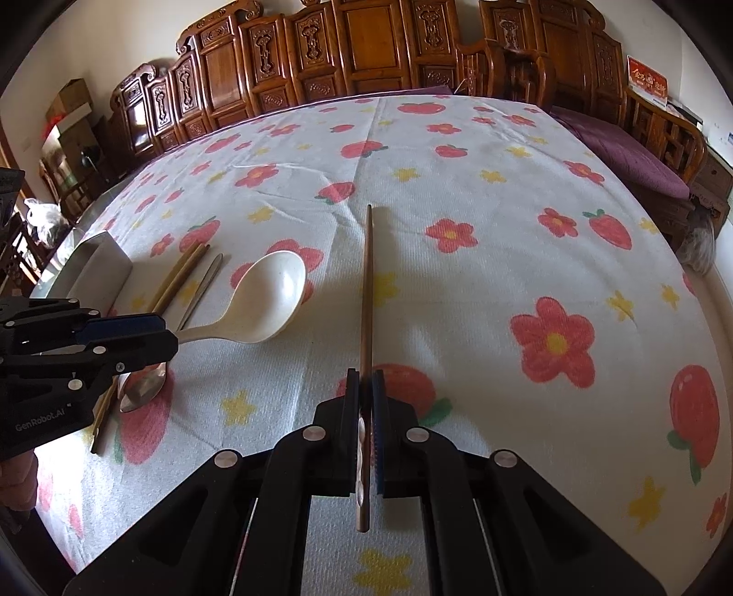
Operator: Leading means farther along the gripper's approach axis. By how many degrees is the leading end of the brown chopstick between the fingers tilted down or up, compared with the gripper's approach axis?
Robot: Up by 35°.
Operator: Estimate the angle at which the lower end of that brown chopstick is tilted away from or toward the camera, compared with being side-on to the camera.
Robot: Toward the camera by 41°.
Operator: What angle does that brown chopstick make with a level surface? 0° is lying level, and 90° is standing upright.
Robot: 5°.
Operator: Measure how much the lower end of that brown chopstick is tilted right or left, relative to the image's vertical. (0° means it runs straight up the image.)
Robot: Left by 1°.
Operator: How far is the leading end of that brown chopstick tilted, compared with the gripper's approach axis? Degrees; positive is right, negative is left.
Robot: 1
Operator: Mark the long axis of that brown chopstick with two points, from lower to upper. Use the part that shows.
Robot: column 363, row 532 and column 369, row 204
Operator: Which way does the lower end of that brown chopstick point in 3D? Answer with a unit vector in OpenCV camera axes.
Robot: [-0.02, 0.74, -0.67]
